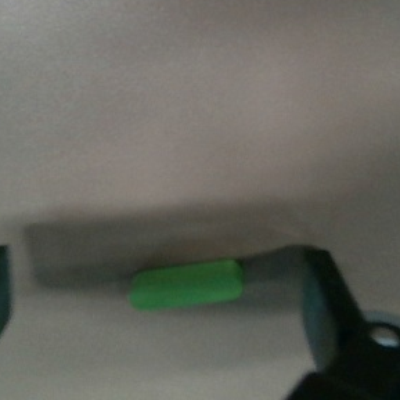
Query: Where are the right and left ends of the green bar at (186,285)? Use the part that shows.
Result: (243,276) and (129,295)
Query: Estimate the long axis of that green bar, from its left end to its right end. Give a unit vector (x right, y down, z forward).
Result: [0.98, -0.17, -0.12]
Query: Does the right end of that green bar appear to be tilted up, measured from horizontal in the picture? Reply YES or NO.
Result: YES
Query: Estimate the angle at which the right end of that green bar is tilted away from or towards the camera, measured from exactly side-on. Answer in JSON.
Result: {"direction": "towards", "degrees": 10}
